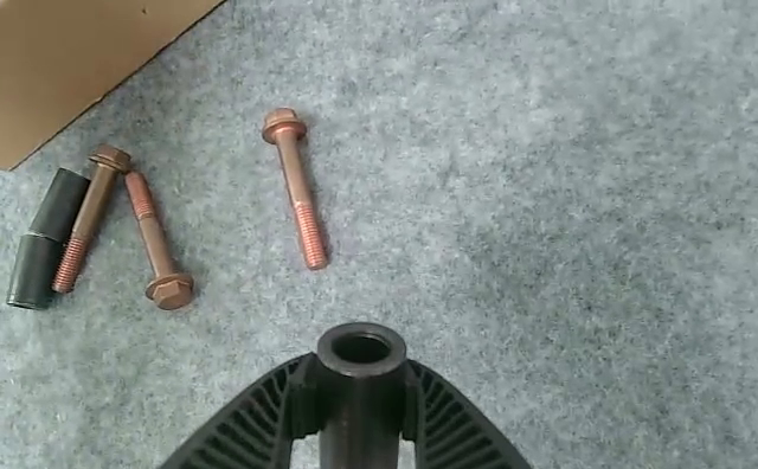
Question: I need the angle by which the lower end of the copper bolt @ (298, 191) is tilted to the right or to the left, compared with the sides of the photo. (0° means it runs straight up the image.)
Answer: right by 14 degrees

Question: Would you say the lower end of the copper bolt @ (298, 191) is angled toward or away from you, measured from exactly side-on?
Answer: toward

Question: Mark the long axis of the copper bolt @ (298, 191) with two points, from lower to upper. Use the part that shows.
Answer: (318, 269) and (278, 108)

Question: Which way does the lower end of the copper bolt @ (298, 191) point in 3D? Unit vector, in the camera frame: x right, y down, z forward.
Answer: [0.25, 0.92, -0.30]

